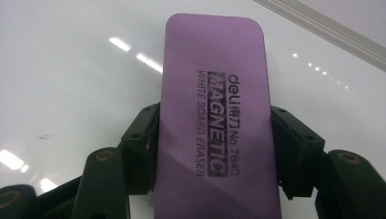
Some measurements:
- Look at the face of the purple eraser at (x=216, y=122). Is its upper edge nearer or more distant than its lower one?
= more distant
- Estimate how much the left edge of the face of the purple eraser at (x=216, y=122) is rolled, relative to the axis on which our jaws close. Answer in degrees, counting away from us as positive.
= -3
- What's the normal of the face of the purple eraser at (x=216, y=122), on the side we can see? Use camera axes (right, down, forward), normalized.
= x=0.07, y=-0.23, z=-0.97
